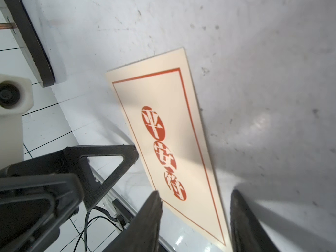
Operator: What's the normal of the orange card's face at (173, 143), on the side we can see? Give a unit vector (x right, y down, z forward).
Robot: (-0.73, 0.46, -0.51)
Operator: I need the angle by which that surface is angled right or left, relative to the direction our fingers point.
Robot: 39° left
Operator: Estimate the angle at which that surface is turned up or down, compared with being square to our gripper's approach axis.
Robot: 4° down
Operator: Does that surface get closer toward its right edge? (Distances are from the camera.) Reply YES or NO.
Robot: YES
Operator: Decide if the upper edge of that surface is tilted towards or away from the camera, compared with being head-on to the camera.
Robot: Towards
